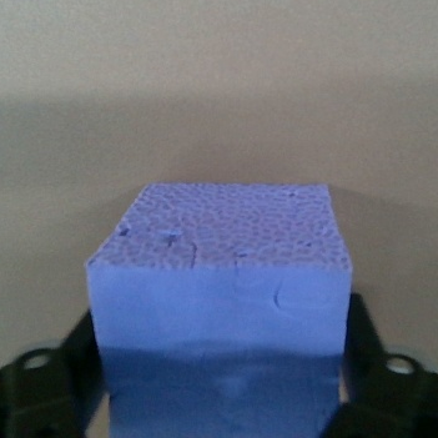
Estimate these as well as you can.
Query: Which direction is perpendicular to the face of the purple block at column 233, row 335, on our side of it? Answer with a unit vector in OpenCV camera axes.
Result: (-0.06, 0.46, -0.89)
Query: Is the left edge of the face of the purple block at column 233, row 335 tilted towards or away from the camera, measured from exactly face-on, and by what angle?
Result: Away by 2°
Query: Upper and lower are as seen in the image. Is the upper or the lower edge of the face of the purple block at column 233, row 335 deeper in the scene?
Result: Lower
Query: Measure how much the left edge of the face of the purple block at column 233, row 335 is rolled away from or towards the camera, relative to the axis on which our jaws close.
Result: Towards by 1°
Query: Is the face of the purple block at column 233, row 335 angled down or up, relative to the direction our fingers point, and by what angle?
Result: Down by 14°
